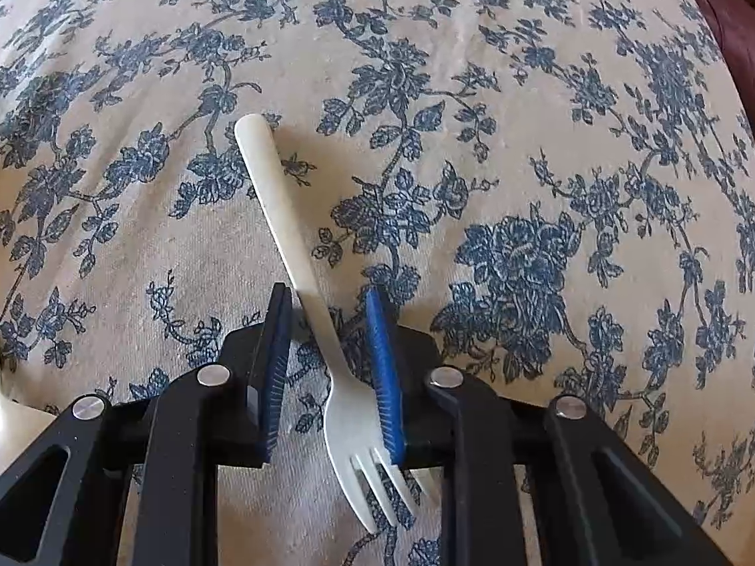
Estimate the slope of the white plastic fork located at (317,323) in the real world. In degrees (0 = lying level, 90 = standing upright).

1°

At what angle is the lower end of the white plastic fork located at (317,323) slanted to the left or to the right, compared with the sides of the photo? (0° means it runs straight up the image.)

19° right

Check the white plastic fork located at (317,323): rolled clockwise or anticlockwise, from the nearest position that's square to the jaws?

anticlockwise

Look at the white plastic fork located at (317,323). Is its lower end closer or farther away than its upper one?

closer

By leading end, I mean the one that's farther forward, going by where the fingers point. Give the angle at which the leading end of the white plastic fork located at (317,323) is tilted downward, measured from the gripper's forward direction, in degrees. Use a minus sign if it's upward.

-48

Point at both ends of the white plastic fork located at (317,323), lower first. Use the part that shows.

(391,526) and (251,113)

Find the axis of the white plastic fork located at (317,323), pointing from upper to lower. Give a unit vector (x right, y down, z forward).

[0.36, 0.91, -0.20]

